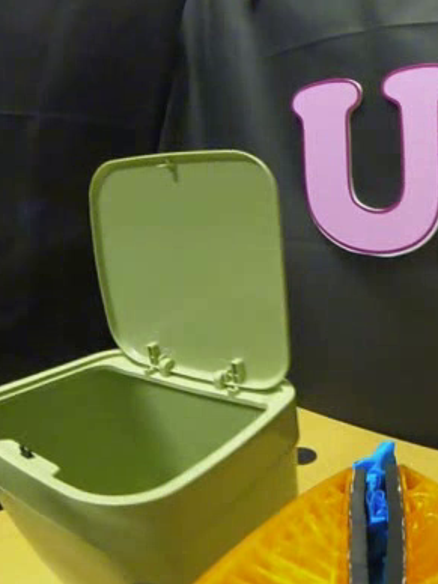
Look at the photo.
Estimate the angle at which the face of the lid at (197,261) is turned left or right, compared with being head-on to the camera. left by 37°
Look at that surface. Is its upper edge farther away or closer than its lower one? closer
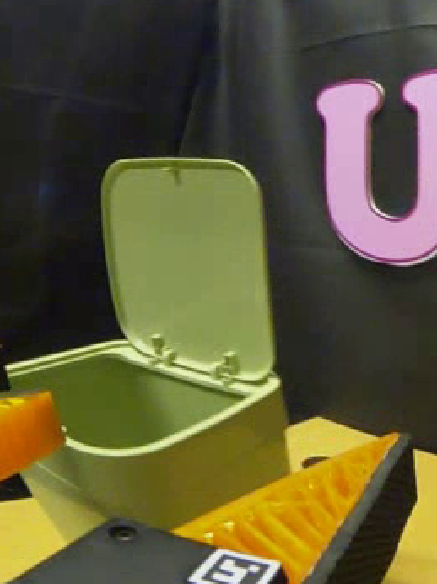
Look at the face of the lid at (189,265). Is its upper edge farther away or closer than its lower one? closer
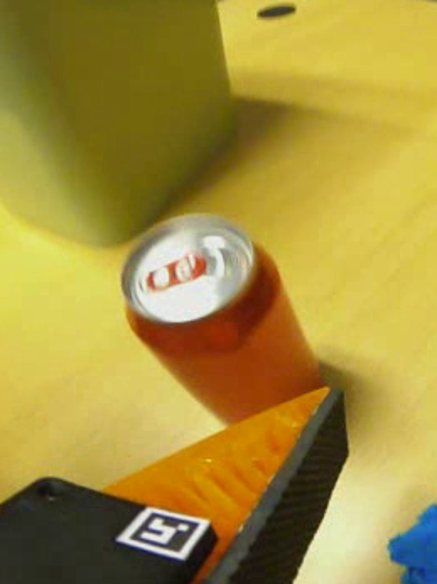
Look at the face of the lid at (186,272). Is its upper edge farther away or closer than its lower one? farther away
